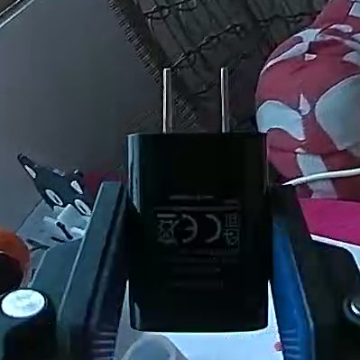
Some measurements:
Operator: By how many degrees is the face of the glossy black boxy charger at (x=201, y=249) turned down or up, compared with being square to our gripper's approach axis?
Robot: 21 degrees up
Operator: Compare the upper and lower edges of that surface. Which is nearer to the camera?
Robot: Upper
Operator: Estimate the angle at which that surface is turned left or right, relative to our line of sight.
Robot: 2 degrees left
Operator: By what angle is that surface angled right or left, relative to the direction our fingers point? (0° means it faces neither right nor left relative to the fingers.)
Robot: 2 degrees left
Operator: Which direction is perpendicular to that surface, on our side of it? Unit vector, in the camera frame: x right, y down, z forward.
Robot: [-0.06, 0.13, -0.99]
